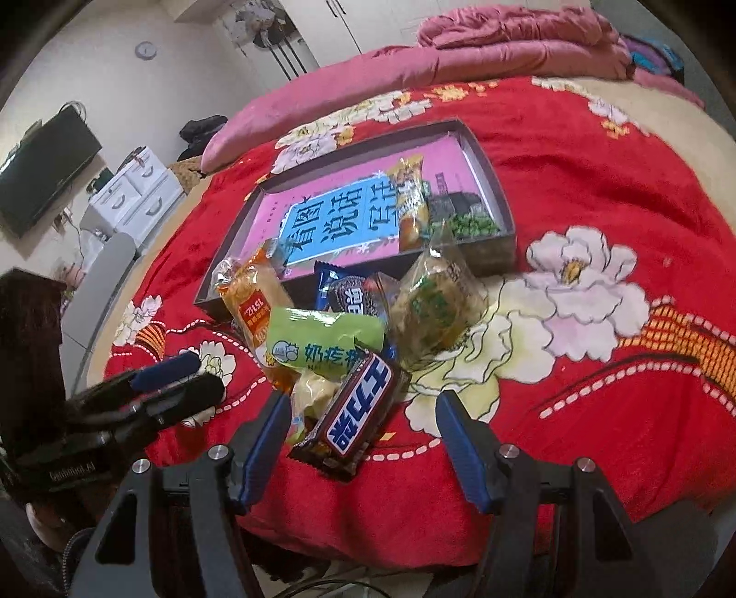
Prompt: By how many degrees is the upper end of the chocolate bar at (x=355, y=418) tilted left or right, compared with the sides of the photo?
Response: 33 degrees right.

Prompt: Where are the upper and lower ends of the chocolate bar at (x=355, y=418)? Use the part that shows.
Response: (x=391, y=359) and (x=316, y=475)

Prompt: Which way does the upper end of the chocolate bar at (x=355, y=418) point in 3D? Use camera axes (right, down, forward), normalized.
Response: (0.53, -0.79, 0.31)

